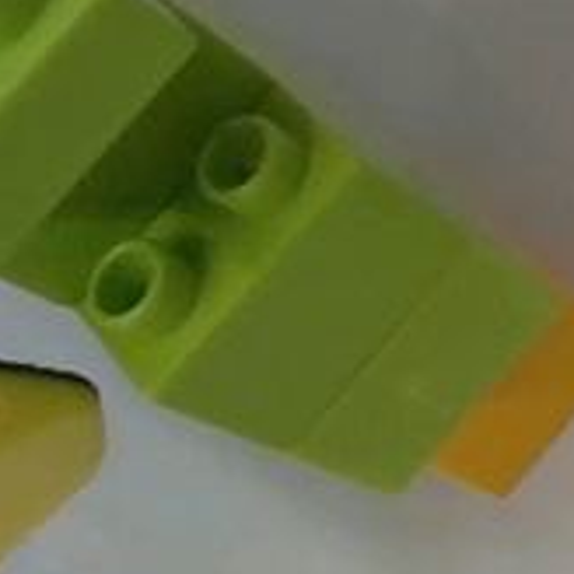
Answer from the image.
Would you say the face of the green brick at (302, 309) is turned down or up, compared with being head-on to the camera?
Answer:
Down.
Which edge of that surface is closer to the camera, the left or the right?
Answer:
The left edge.
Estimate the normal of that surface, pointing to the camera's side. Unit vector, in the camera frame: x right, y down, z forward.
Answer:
x=0.49, y=0.46, z=-0.74
